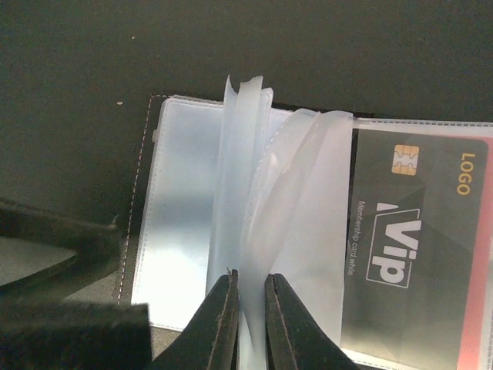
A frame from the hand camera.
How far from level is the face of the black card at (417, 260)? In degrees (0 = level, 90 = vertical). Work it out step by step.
Normal (right, down, forward): [-0.16, -0.06, -0.99]
Up: [-0.10, -0.08, -0.99]
Result: 3 deg
